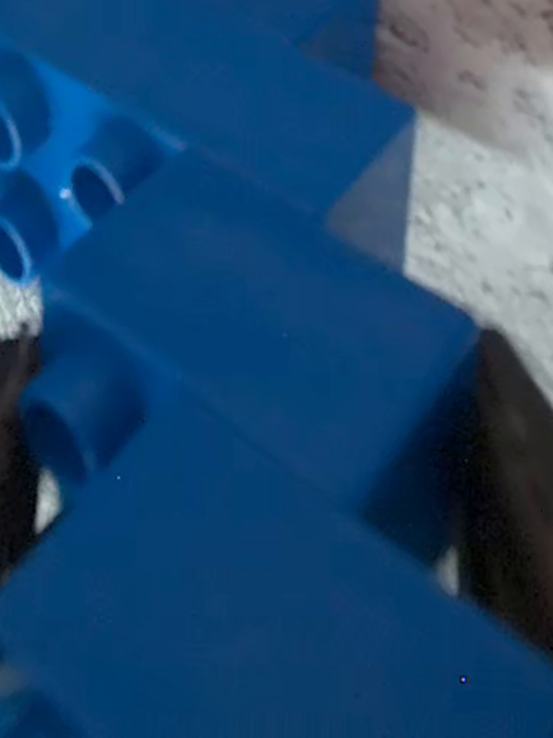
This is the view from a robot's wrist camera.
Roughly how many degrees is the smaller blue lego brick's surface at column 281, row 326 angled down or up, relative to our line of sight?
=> Up by 36°.
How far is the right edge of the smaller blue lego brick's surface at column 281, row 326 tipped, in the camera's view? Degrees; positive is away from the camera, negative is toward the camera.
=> 5
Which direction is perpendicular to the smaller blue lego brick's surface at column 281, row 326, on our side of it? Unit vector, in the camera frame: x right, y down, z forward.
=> x=0.06, y=-0.55, z=-0.83
